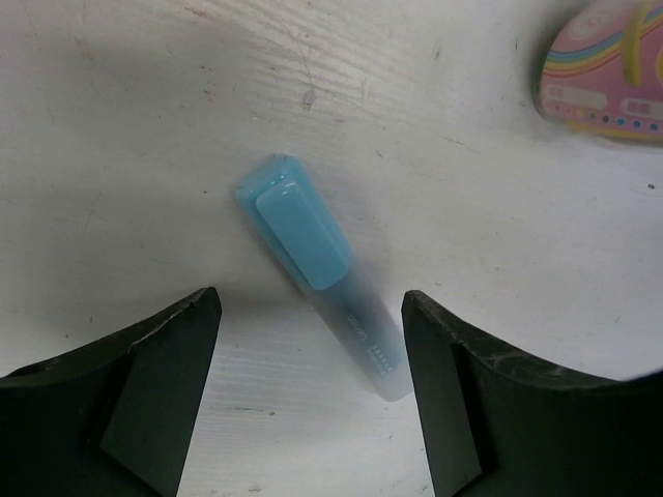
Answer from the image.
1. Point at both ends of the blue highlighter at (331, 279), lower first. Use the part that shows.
(406, 395) and (259, 167)
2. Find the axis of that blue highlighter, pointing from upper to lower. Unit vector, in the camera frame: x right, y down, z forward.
(0.43, 0.71, 0.55)
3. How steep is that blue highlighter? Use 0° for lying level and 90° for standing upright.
6°
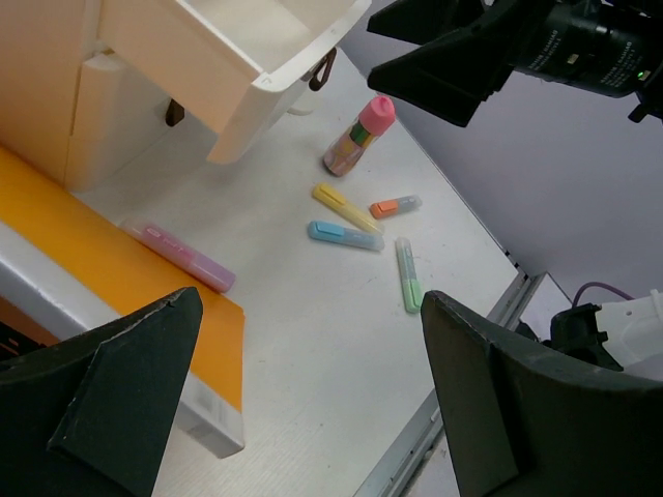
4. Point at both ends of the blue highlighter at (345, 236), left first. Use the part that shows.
(307, 227) and (384, 245)
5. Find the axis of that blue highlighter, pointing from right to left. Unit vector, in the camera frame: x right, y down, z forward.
(-0.79, -0.16, -0.59)
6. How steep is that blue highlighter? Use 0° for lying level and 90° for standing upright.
3°
